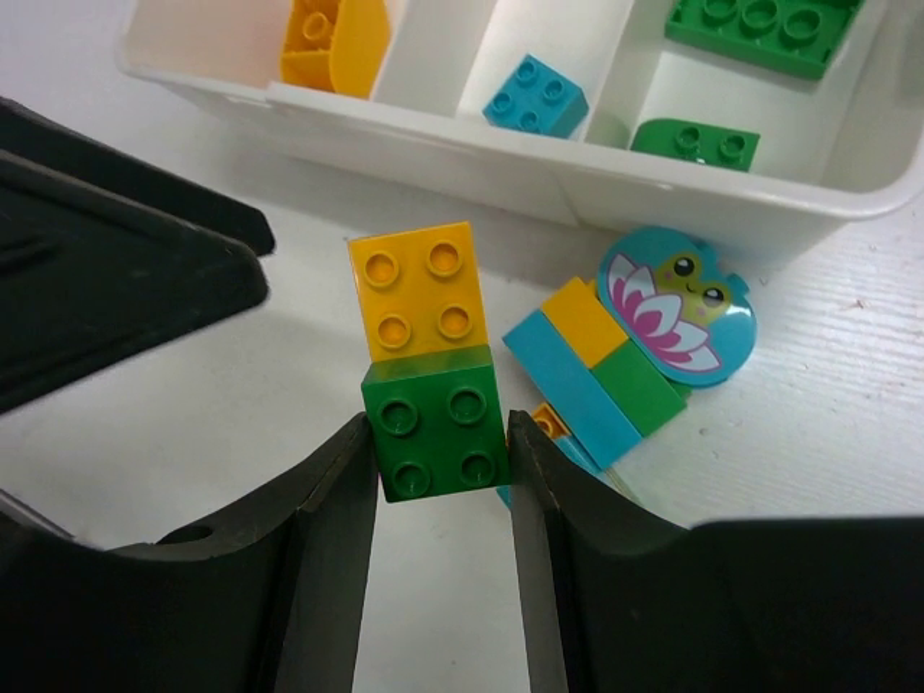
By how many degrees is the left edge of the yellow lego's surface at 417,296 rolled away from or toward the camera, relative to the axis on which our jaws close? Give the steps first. Normal (right, down, forward): [-0.03, 0.14, -0.99]
Line between the fingertips: [1.00, -0.01, -0.01]
Result: away from the camera by 1 deg
